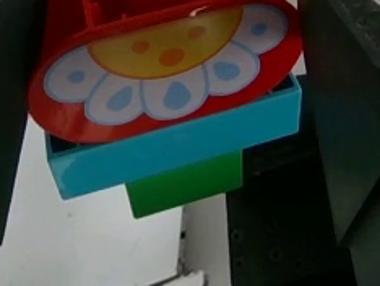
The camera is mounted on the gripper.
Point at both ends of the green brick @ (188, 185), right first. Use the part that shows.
(245, 168) and (129, 202)
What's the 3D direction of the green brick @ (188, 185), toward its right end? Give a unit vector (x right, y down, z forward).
x=0.96, y=-0.26, z=0.09
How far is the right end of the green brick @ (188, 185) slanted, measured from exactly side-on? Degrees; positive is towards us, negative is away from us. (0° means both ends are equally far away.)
-4
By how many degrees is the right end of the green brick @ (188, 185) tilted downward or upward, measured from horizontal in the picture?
17 degrees up
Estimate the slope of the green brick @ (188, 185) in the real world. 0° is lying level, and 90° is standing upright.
51 degrees
